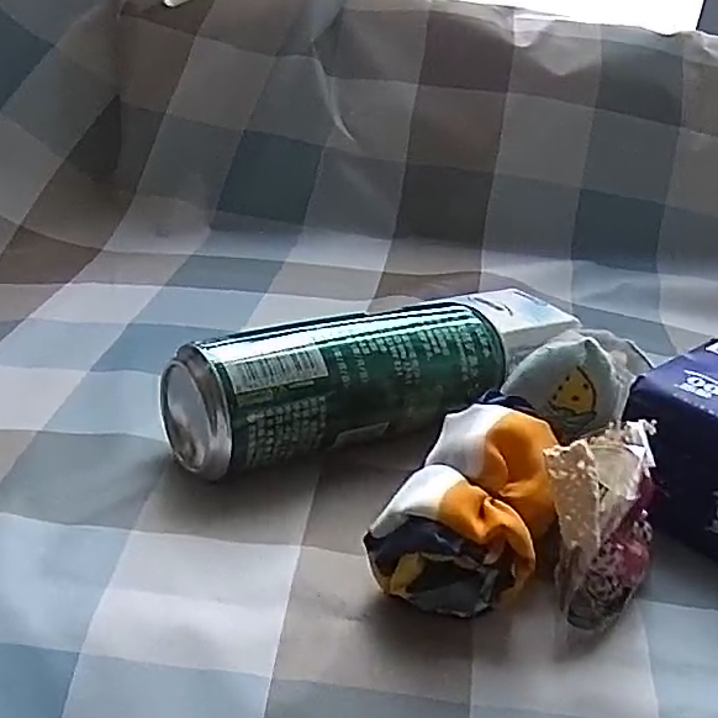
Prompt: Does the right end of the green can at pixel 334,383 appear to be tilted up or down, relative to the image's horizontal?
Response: Up

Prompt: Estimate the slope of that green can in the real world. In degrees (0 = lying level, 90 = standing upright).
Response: 1°

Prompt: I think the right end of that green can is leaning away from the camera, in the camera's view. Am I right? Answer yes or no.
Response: Yes

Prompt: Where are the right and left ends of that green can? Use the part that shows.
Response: 506,351 and 164,425

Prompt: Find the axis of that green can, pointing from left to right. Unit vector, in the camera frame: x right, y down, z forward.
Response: [0.84, -0.16, 0.52]

